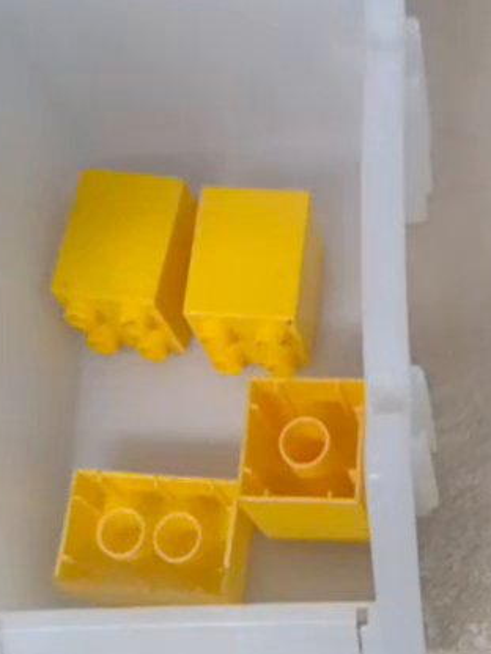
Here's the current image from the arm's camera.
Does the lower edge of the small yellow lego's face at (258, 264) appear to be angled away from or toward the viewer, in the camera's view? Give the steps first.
Normal (right, down, forward): (-0.22, -0.41, -0.89)
Result: toward the viewer
